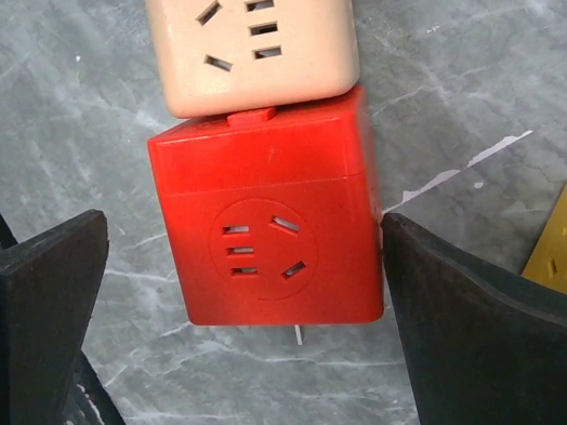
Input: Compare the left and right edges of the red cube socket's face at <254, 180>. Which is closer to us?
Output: the right edge
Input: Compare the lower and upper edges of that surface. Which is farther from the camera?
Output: the lower edge
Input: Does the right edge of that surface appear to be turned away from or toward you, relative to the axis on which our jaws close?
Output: toward me
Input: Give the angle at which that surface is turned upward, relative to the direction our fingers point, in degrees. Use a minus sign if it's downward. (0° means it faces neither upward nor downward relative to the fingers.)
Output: 35
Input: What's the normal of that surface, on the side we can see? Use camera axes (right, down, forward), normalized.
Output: (-0.19, 0.34, -0.92)
